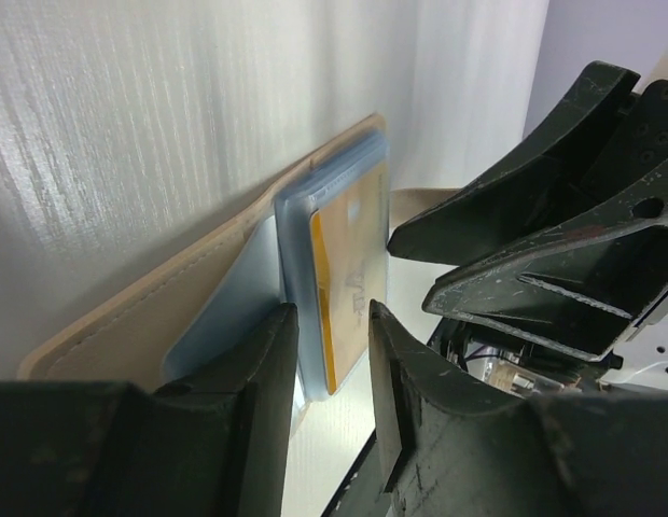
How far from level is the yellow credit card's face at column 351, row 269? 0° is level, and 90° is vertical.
1°
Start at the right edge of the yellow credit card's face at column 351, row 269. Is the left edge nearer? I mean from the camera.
yes
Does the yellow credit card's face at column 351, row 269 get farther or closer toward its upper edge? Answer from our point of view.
closer
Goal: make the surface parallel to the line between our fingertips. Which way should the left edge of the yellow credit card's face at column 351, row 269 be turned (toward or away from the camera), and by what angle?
turn it 60° away from the camera
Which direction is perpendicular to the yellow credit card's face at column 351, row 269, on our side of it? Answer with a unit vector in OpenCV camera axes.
x=0.86, y=0.22, z=-0.46
